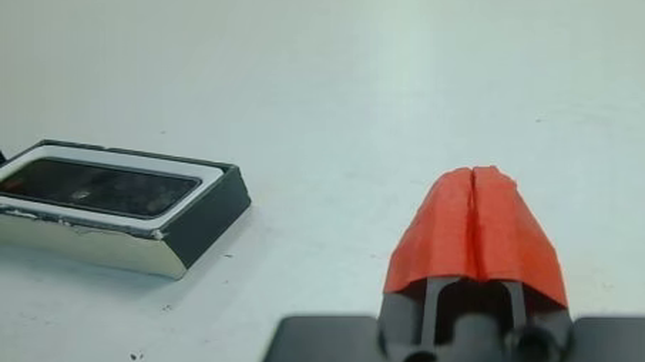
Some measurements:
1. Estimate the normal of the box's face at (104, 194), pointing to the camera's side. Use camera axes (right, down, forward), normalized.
(-0.19, -0.82, -0.53)
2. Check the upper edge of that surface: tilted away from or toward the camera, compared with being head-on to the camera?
Away.
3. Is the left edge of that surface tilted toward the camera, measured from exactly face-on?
No.
